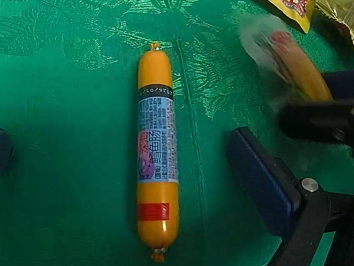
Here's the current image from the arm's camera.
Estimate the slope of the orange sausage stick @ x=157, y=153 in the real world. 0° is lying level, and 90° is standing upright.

1 degree.

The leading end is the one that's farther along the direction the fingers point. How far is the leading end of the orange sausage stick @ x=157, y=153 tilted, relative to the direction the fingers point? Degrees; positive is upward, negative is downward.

40

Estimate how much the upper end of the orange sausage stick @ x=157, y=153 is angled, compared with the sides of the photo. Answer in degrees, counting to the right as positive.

-1

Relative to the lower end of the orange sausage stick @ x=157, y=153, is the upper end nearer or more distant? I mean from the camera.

More distant.

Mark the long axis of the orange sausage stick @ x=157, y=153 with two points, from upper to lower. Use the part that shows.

x=153, y=43 and x=155, y=262

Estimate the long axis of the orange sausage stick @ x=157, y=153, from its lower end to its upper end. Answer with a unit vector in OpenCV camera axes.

x=-0.06, y=-0.95, z=0.30

